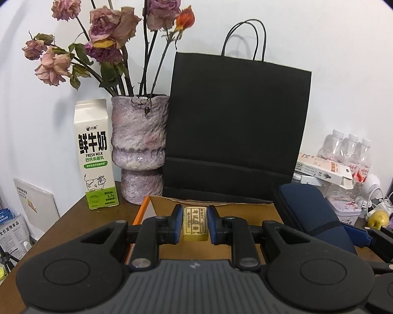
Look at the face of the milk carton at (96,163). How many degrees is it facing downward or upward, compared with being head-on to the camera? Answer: 21° down
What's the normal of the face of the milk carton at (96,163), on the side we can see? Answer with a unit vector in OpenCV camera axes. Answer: (0.50, 0.33, -0.80)
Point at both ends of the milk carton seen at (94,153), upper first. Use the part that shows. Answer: (90,99) and (104,207)
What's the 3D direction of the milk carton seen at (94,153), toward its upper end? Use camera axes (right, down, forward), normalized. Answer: (0.05, -0.95, -0.32)
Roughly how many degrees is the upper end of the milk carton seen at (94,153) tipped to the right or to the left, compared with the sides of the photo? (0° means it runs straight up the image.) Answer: 7° left
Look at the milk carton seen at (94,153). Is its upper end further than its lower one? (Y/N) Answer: N
